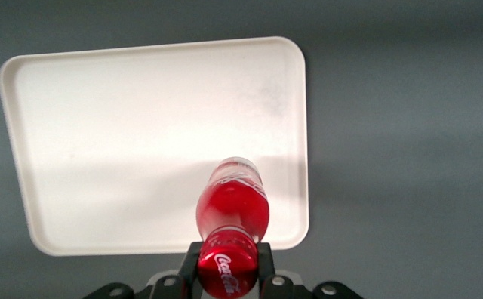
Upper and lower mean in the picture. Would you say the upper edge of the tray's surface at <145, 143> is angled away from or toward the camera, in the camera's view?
Toward the camera.
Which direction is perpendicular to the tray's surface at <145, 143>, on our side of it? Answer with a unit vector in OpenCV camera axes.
(-0.05, 0.15, -0.99)
